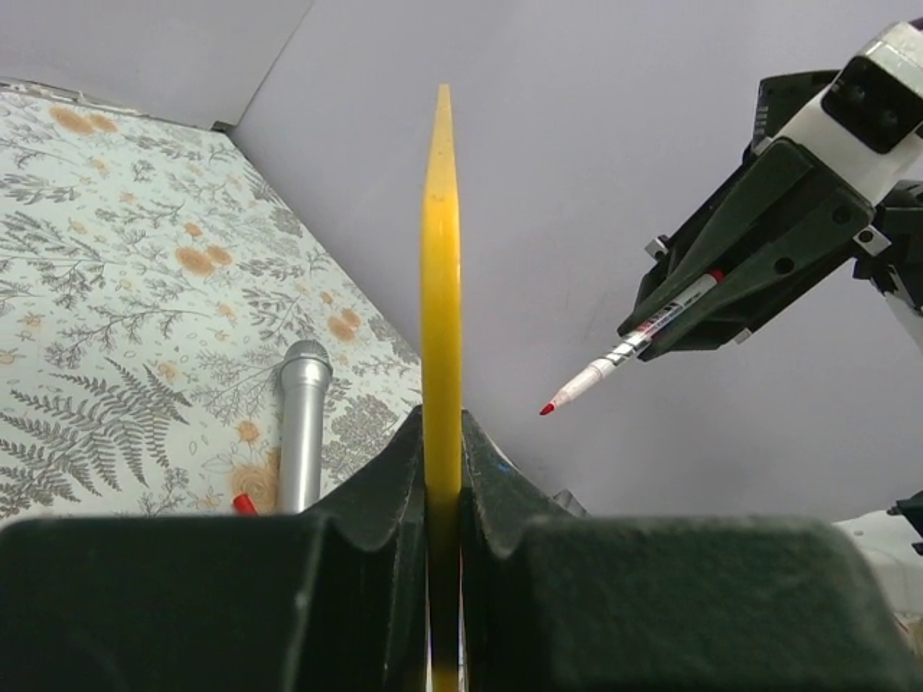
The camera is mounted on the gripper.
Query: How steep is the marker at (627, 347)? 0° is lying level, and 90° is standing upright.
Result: 47 degrees
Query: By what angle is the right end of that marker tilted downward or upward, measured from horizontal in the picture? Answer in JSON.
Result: {"direction": "up", "degrees": 39}
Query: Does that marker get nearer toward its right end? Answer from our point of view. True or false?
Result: false
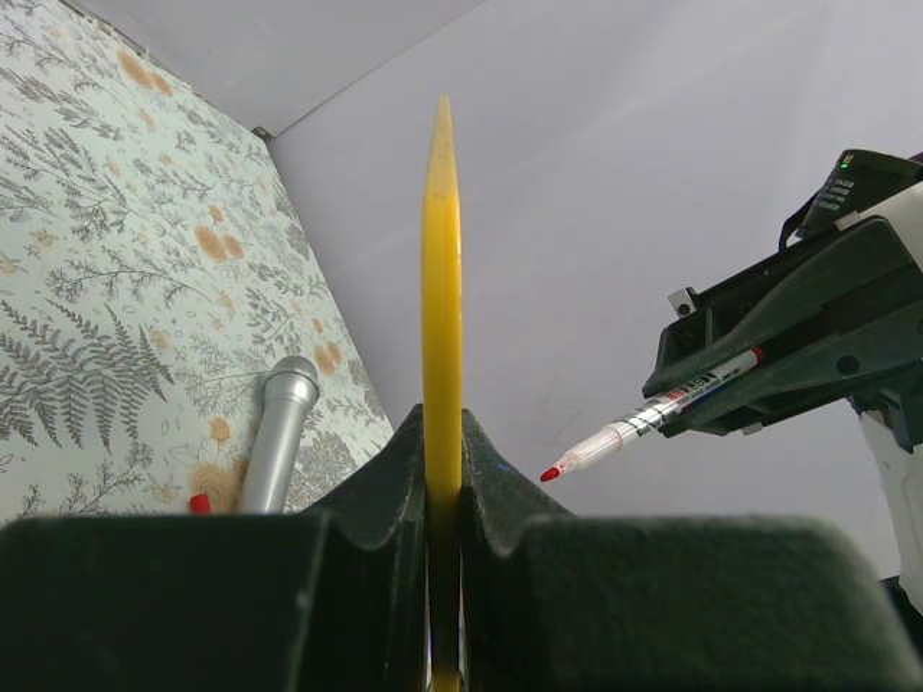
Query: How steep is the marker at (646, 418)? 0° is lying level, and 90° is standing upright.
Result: 50 degrees
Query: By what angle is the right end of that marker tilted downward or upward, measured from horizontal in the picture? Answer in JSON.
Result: {"direction": "up", "degrees": 30}
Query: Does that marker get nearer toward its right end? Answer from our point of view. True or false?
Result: false
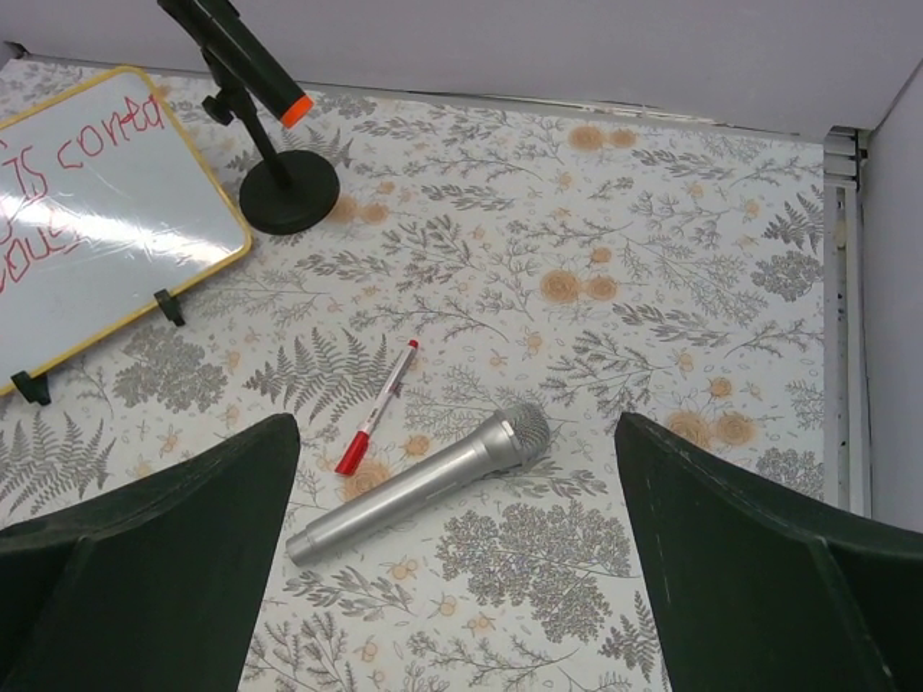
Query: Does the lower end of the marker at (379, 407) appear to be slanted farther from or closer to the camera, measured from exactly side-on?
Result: closer
